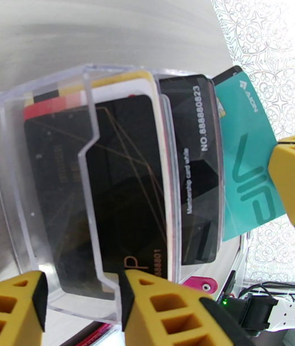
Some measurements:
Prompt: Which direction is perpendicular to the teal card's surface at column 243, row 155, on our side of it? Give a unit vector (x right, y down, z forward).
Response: (-0.15, 0.19, -0.97)

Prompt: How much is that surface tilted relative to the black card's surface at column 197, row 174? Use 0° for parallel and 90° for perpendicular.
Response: 23 degrees

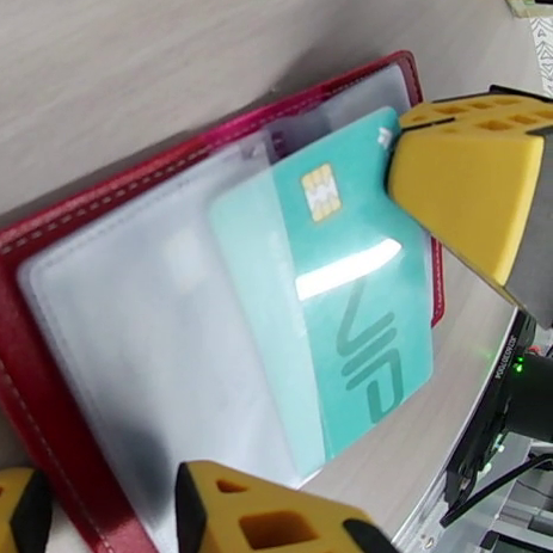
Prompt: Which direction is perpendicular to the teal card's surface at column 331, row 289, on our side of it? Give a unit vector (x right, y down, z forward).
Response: (0.58, 0.26, -0.77)

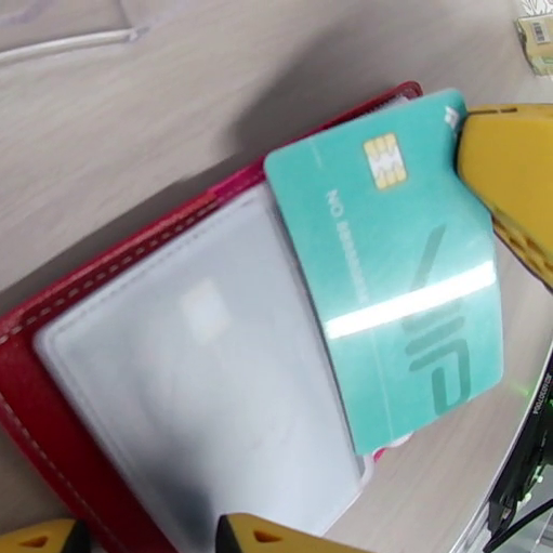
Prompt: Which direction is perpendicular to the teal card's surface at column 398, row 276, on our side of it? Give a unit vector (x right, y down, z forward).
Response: (0.20, 0.32, -0.93)

